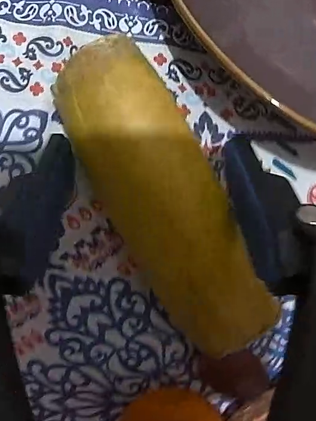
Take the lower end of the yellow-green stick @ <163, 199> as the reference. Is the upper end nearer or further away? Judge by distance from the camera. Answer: nearer
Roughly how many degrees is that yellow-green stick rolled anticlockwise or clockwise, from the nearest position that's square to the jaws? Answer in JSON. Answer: {"direction": "anticlockwise", "degrees": 30}
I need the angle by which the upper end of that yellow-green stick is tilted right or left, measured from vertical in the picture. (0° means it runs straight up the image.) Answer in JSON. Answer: {"direction": "left", "degrees": 27}
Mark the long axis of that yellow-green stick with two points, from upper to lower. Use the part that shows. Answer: <87, 44> and <244, 346>
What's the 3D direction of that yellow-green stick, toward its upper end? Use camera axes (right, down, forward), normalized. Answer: (-0.44, -0.88, -0.15)
